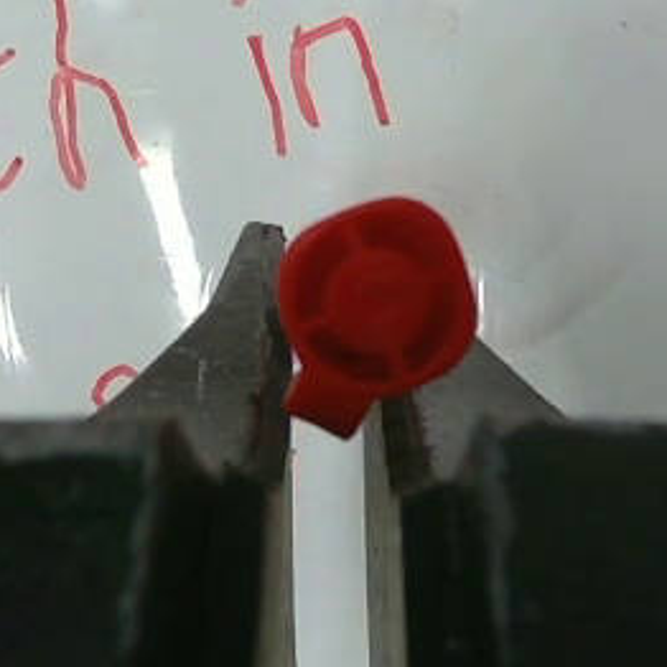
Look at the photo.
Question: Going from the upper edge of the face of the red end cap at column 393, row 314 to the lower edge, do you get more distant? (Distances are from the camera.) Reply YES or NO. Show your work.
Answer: Normal (right, down, forward): [-0.05, 0.31, -0.95]
Result: YES

